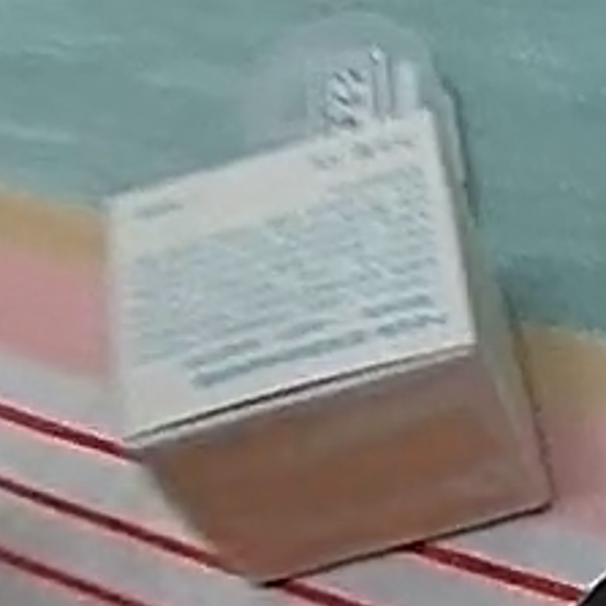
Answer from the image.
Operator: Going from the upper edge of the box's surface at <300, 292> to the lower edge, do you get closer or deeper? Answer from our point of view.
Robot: closer
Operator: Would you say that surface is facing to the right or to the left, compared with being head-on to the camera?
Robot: left
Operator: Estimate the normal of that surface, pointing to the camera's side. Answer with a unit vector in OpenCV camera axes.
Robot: [-0.32, -0.52, -0.79]
